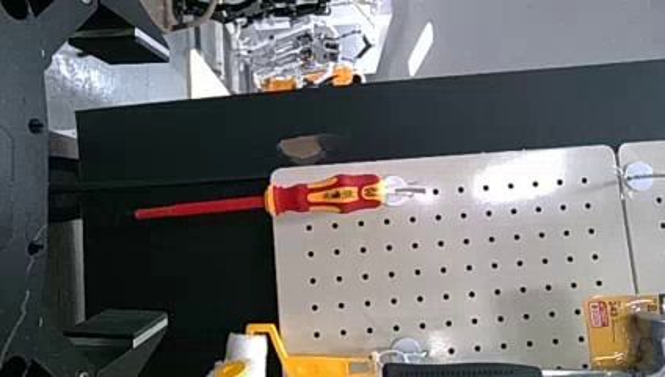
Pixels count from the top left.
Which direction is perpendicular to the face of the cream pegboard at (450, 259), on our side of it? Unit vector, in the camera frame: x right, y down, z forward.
x=-0.03, y=-0.13, z=-0.99
